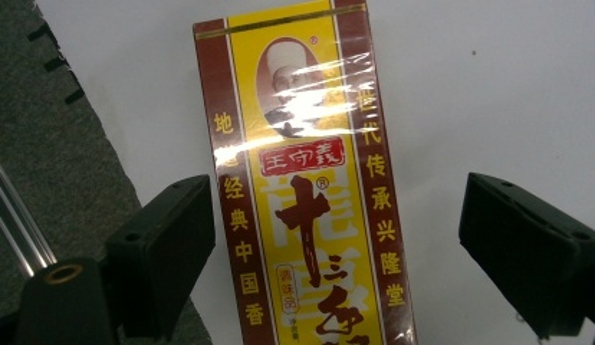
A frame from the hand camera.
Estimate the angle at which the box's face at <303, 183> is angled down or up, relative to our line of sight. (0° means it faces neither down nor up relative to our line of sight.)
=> 3° down
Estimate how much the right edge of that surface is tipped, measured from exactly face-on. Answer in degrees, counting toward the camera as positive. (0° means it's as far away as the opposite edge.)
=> 2
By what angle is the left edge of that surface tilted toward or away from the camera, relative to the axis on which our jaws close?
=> 2° away
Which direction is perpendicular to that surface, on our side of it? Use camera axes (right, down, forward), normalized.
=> x=-0.06, y=0.02, z=-1.00
